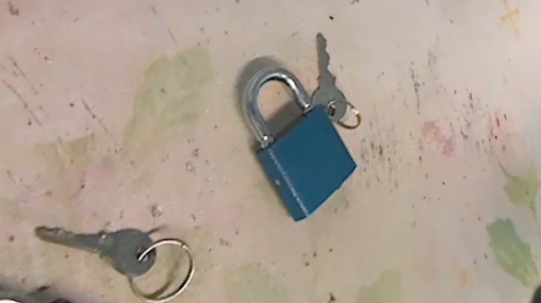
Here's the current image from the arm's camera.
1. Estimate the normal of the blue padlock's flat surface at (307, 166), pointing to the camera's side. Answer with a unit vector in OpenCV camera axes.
(0.48, -0.15, -0.86)
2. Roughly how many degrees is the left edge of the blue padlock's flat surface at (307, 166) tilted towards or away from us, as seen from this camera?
31 degrees towards
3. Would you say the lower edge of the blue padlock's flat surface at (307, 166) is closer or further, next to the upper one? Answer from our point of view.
Closer
